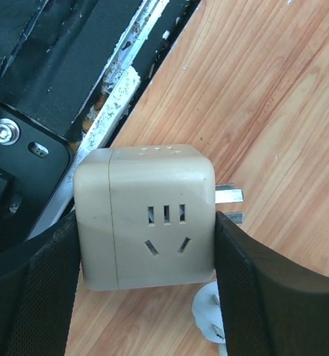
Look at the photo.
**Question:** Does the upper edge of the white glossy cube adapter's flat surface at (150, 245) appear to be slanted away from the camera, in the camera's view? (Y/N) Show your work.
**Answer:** Normal (right, down, forward): [0.08, 0.24, -0.97]
Result: N

